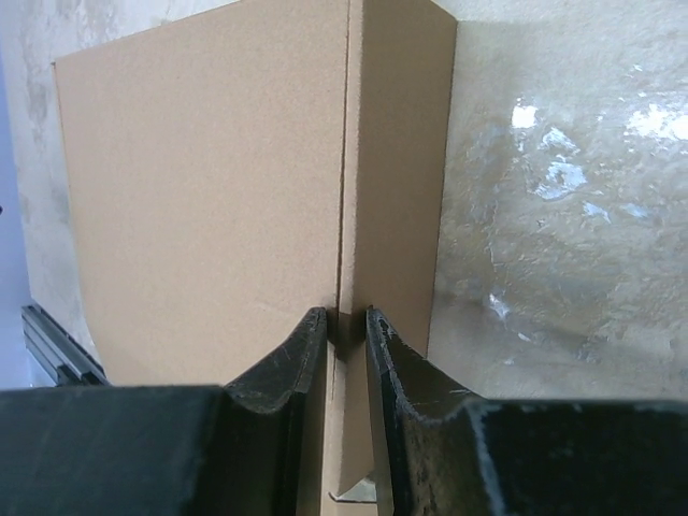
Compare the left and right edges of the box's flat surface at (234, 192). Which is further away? The left edge
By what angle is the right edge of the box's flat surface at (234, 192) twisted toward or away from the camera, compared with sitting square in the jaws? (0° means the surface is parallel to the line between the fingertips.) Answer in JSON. {"direction": "toward", "degrees": 40}
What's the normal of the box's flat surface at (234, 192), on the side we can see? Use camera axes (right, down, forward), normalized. x=-0.66, y=0.16, z=-0.73
